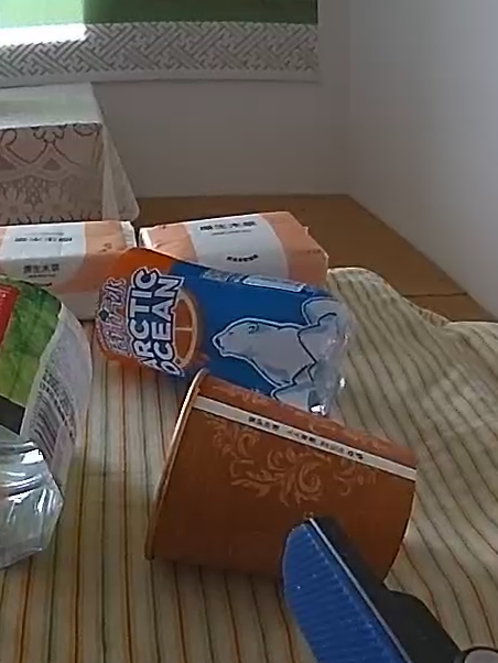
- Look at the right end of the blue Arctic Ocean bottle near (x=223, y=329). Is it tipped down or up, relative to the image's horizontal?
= down
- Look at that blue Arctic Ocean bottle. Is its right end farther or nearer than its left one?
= nearer
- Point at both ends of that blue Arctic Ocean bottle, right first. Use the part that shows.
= (x=349, y=355) and (x=96, y=304)
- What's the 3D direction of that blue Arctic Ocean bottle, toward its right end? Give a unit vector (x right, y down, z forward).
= (0.91, 0.18, -0.38)
